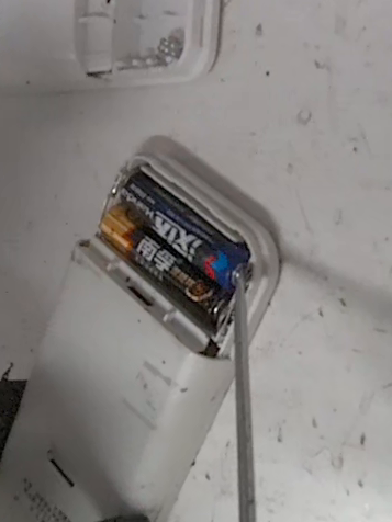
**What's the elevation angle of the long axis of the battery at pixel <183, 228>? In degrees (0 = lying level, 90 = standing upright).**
5°

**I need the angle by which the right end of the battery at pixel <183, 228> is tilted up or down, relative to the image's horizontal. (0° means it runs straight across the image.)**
down by 40°

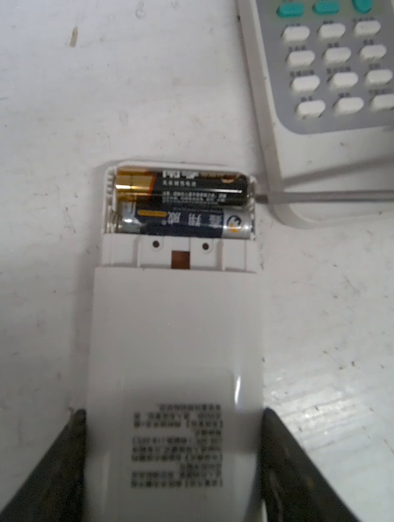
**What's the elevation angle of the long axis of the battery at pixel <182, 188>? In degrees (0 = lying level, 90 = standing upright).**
2°

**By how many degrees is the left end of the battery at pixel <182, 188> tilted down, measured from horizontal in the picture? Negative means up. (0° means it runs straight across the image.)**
-2

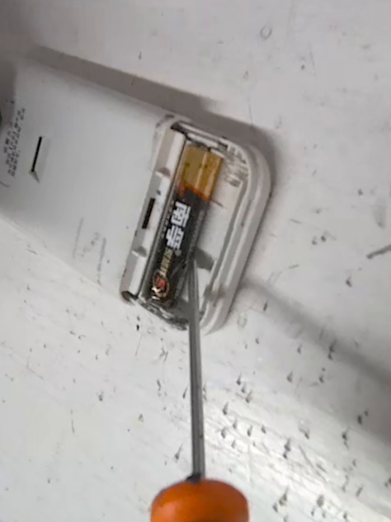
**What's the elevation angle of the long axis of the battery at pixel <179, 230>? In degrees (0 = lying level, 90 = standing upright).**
1°

